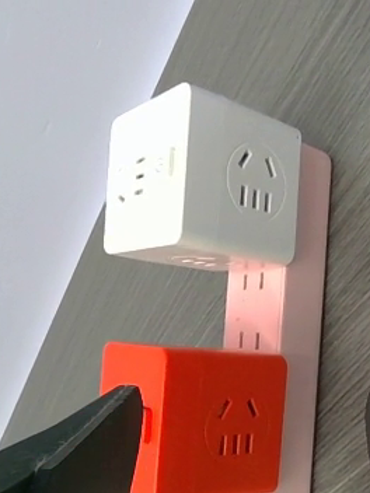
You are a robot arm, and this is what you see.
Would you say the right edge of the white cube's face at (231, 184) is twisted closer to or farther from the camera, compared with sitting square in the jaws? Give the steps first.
Normal (right, down, forward): (0.54, -0.03, -0.84)
Line between the fingertips: (0.99, 0.00, -0.14)
Result: farther from the camera
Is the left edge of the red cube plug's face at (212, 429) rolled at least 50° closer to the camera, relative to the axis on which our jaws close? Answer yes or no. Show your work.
Normal (right, down, forward): (0.53, -0.05, -0.85)
Line between the fingertips: (0.99, 0.00, -0.14)
Result: no
